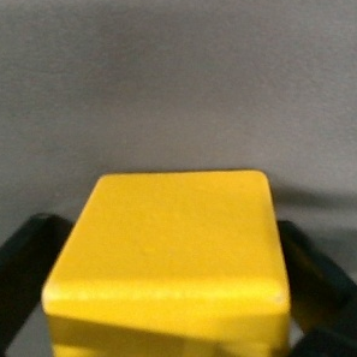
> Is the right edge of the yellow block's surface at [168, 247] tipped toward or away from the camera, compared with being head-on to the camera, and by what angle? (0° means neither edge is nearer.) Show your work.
Normal (right, down, forward): [-0.05, -0.86, -0.50]
Result: 6 degrees toward
